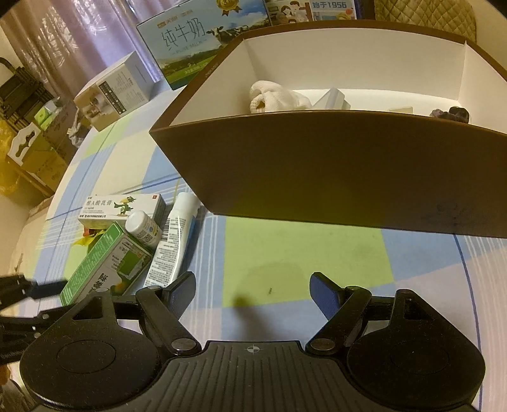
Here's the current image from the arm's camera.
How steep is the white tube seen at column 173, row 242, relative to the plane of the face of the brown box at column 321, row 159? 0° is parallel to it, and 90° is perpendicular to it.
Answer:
79 degrees.
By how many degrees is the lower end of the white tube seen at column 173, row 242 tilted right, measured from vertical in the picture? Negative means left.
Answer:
-19
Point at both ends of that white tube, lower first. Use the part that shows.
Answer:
column 157, row 292 and column 191, row 193
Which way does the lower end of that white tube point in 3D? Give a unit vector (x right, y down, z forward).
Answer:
(-0.28, 0.91, -0.31)
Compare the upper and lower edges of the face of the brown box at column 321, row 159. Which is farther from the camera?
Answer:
Lower.
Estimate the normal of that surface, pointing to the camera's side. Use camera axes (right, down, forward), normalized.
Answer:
(-0.25, 0.83, -0.49)
